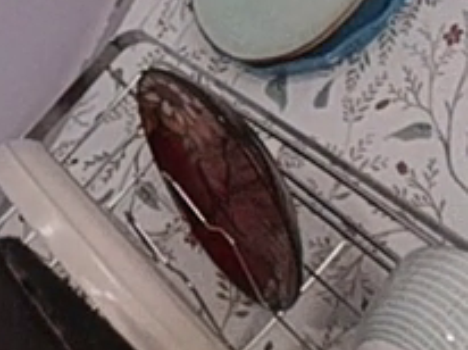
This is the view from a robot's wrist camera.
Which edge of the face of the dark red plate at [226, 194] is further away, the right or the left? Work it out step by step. Normal (right, down, forward): x=-0.80, y=0.50, z=-0.34
Result: Left.
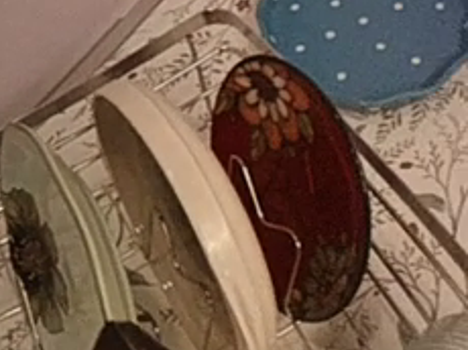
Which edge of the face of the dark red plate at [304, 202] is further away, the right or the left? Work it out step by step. Normal (right, down, forward): x=-0.87, y=0.20, z=-0.45
Result: Left.
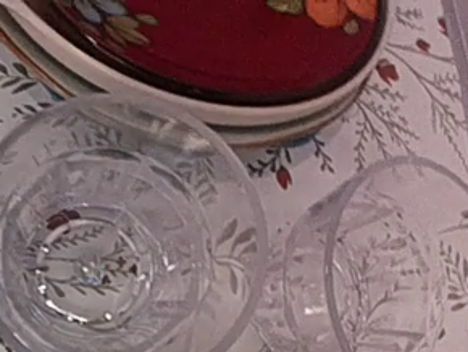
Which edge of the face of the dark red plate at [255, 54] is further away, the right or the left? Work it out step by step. Normal (right, down, forward): x=0.28, y=-0.44, z=-0.85
Result: Right.
